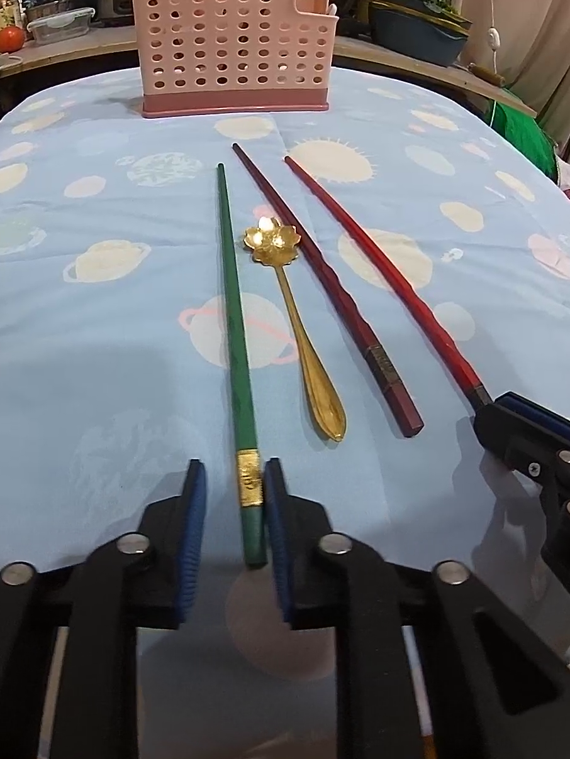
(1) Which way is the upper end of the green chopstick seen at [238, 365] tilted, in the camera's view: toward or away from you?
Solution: away from me
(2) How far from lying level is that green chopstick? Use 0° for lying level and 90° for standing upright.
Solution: 0°
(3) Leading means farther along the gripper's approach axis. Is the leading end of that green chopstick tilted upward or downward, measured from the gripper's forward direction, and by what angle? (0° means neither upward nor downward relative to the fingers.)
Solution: upward by 42°
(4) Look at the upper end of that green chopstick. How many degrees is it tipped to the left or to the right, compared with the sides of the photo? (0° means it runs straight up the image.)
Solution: to the left by 5°
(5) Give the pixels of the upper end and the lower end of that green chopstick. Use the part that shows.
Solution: [220, 163] and [256, 567]
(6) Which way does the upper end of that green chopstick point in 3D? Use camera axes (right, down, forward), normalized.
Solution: (-0.14, -0.85, 0.50)
